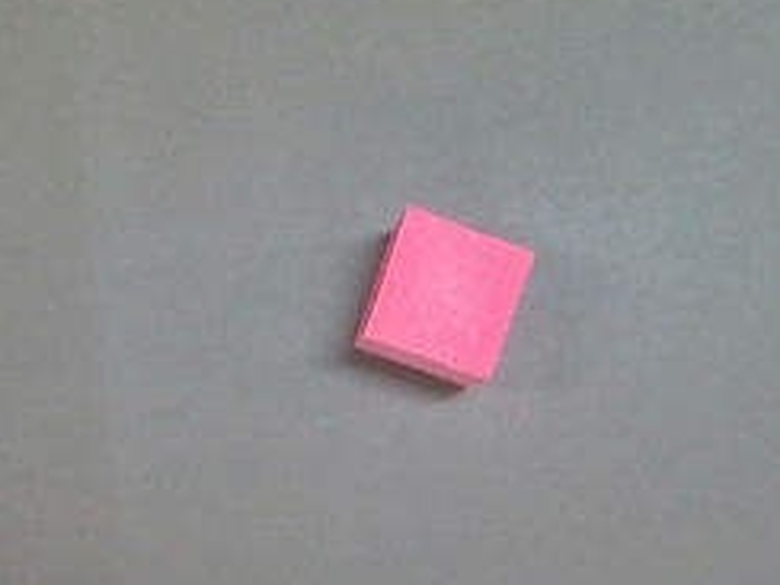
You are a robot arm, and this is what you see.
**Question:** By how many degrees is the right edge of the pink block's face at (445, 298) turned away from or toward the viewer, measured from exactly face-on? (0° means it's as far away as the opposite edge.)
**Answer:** Away by 8°

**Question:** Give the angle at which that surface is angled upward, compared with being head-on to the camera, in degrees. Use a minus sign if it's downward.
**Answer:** 5

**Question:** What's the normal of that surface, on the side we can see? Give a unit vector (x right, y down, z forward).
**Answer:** x=0.09, y=-0.09, z=-0.99

